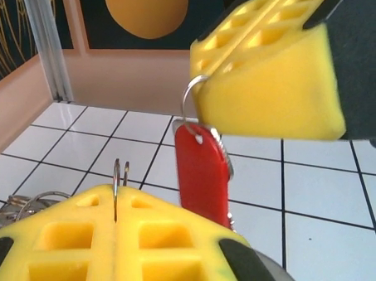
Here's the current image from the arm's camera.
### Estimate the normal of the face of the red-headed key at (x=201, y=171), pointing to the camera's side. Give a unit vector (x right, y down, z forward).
x=-0.65, y=0.34, z=-0.68

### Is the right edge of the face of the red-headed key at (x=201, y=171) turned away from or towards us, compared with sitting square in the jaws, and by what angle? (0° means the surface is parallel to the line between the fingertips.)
52 deg towards

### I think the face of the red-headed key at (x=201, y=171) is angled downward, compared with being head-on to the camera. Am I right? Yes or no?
Yes

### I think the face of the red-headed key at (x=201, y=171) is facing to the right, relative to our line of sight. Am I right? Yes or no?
No

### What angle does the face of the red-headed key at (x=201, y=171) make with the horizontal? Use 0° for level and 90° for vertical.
80 deg

